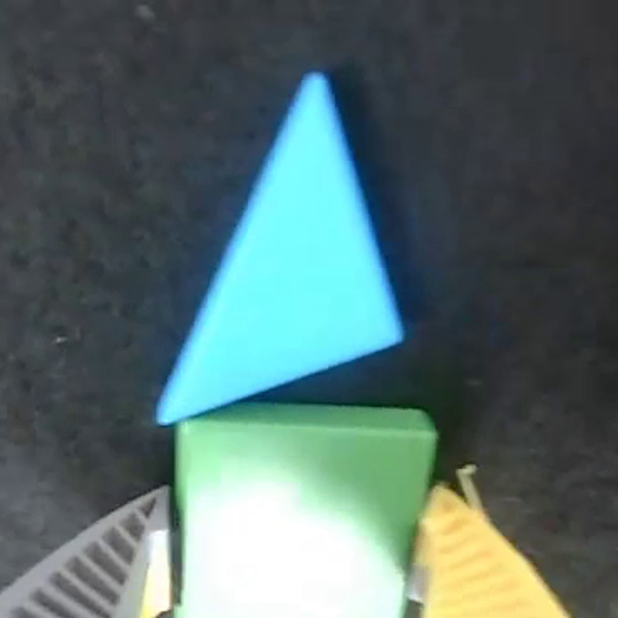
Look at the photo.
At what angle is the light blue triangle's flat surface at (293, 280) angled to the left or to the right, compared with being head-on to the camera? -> 2 degrees right
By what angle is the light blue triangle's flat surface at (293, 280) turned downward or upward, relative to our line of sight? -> 17 degrees down
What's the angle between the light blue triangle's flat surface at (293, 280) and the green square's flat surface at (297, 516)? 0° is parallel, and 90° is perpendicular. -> 5 degrees
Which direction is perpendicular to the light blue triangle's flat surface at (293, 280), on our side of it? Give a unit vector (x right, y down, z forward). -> (0.05, 0.32, -0.95)
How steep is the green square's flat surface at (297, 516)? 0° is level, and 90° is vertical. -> 5 degrees
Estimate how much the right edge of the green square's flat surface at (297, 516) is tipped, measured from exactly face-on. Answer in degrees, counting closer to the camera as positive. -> -6
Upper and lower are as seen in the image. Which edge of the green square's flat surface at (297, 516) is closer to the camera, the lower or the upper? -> upper
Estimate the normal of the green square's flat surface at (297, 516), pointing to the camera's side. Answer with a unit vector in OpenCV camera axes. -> (0.11, 0.27, -0.96)
